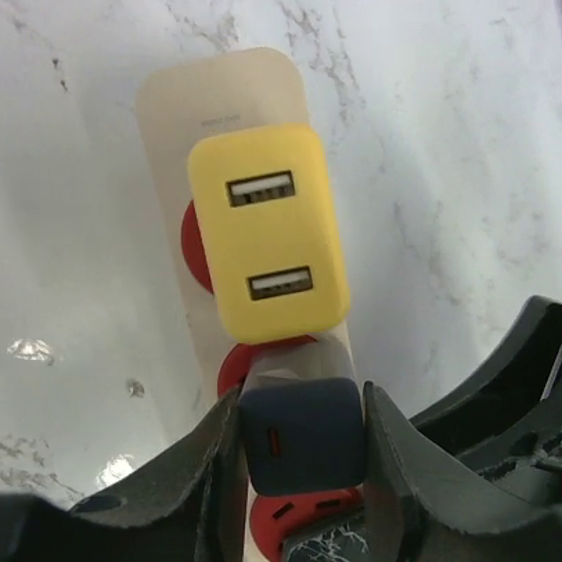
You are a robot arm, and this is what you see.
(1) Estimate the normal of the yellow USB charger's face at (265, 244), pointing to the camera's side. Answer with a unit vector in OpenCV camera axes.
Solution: (0.01, 0.20, -0.98)
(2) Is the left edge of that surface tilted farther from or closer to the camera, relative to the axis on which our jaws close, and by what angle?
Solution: 4° closer.
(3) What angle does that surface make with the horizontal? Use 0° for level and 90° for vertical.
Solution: 37°.
